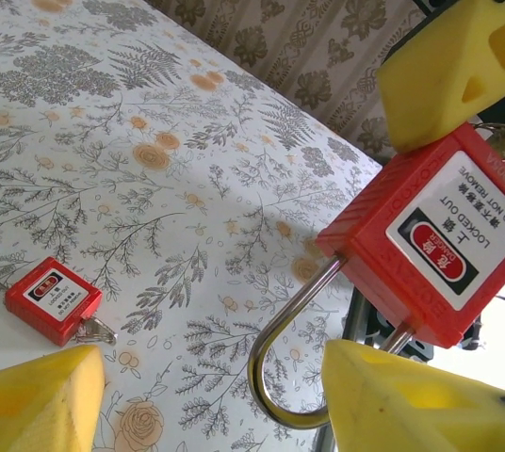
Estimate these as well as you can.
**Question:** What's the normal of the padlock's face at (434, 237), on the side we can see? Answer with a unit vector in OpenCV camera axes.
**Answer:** (0.23, -0.05, -0.97)

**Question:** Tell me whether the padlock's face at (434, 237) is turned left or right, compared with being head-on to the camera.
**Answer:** right

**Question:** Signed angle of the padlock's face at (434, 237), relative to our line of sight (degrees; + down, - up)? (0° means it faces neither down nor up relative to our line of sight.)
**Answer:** -2

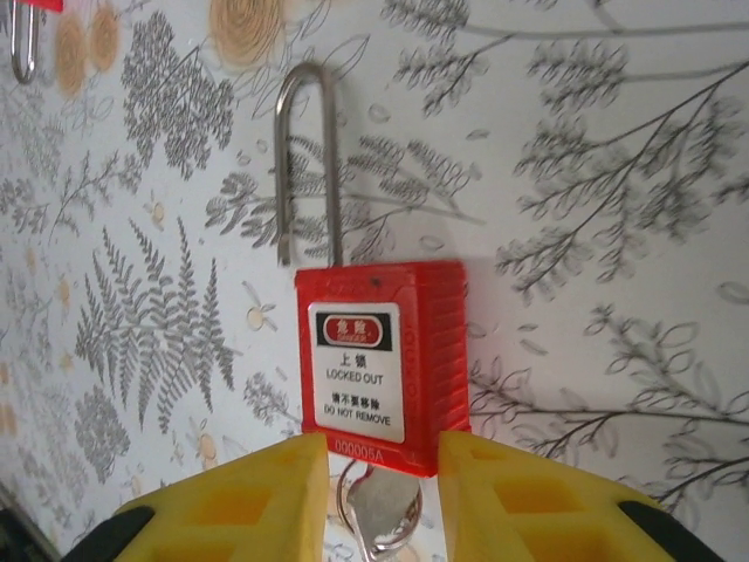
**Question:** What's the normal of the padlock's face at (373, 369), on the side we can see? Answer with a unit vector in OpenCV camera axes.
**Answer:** (-0.61, 0.06, -0.79)

